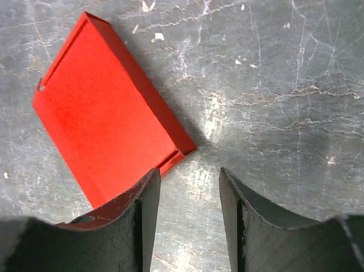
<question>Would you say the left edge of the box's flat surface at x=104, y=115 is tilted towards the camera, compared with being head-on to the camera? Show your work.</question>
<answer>Normal (right, down, forward): x=-0.45, y=0.12, z=-0.88
Result: No.</answer>
